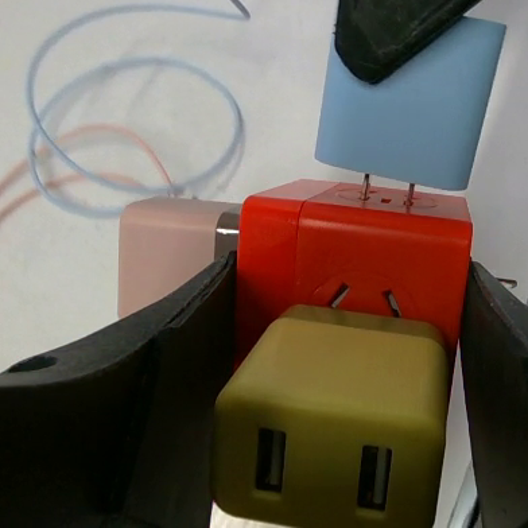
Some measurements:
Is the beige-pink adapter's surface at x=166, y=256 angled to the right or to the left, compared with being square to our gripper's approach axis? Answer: to the left
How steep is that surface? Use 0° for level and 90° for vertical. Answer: 32 deg
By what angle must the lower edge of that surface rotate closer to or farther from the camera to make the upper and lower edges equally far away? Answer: turn it 12 deg closer to the camera
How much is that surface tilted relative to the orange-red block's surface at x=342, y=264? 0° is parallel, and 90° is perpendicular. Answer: 5 deg
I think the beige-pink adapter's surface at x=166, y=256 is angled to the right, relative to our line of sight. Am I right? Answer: nope
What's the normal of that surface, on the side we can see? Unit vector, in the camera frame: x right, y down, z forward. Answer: x=-0.32, y=0.21, z=-0.92
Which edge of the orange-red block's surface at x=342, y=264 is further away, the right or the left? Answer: the left edge
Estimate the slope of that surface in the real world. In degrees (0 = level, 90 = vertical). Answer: 27 deg
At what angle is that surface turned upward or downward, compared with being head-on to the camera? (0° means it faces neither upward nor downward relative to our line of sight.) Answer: 7 deg downward
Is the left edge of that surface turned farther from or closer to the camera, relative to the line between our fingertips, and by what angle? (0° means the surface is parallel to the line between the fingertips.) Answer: 8 deg farther from the camera
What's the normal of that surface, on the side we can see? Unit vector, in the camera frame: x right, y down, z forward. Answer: x=-0.35, y=0.12, z=-0.93
